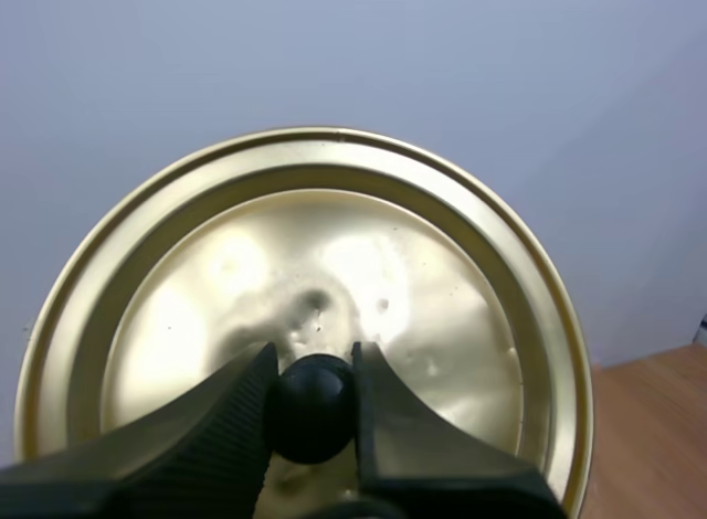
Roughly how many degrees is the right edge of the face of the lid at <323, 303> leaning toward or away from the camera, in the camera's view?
0°
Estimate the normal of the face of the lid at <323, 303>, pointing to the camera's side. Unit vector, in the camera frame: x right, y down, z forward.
[0.06, -0.18, -0.98]
